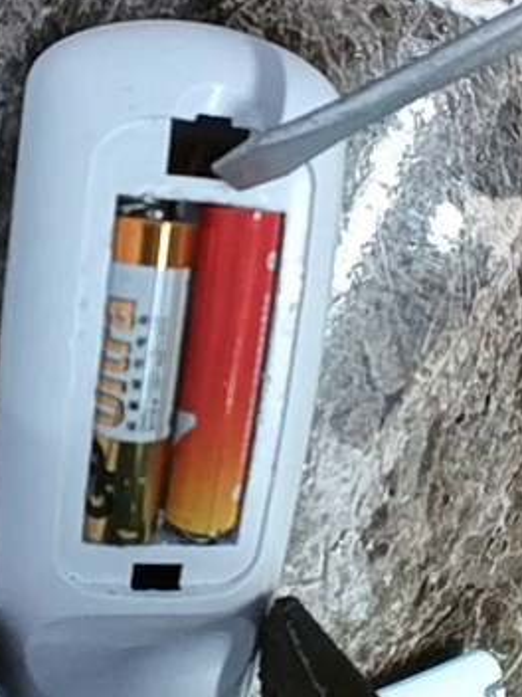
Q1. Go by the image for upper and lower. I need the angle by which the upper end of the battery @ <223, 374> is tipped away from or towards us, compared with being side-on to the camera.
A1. 13 degrees towards us.

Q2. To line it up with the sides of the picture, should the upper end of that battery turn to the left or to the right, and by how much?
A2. Turn it 8 degrees to the left.

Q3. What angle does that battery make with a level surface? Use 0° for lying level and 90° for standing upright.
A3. 1 degree.

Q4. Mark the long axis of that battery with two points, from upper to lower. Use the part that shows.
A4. <244, 209> and <197, 539>

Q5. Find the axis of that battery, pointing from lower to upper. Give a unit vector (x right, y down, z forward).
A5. (0.14, -0.98, -0.16)

